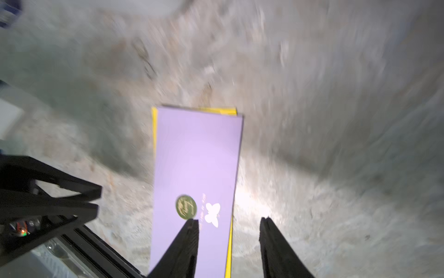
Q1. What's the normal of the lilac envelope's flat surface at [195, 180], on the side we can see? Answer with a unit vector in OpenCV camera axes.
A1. (-0.29, 0.08, -0.95)

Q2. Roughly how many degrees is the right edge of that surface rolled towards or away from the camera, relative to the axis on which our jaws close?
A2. towards the camera by 15°

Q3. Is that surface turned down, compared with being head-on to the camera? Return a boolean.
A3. true

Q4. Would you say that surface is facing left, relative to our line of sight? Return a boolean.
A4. true

